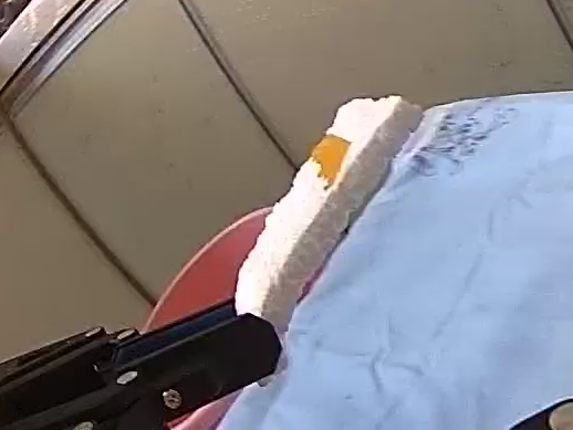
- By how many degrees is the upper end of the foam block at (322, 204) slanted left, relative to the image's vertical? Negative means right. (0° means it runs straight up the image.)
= -33
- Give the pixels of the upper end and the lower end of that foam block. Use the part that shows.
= (400, 90) and (252, 322)
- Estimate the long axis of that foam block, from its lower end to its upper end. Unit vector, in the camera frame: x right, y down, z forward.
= x=0.57, y=-0.82, z=-0.03
